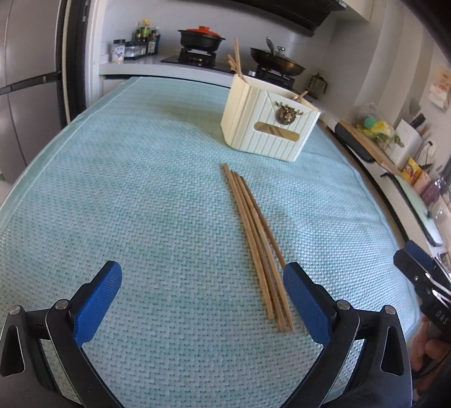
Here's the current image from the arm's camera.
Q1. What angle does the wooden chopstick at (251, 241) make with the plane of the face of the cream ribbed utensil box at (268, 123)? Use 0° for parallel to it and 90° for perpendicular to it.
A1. 84°

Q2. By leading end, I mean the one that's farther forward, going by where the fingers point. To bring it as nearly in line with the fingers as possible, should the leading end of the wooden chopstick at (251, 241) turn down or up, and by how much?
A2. turn it down by 34°

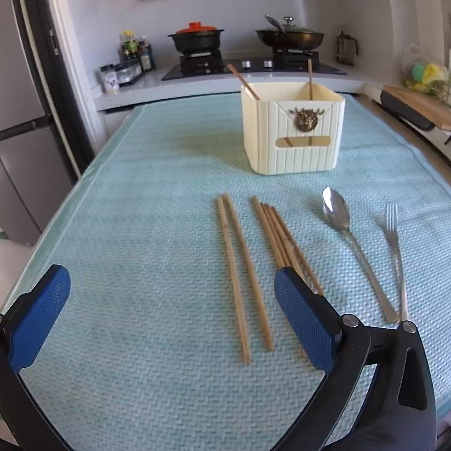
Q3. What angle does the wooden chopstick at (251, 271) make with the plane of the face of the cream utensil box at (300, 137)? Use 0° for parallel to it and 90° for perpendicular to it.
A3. 83°

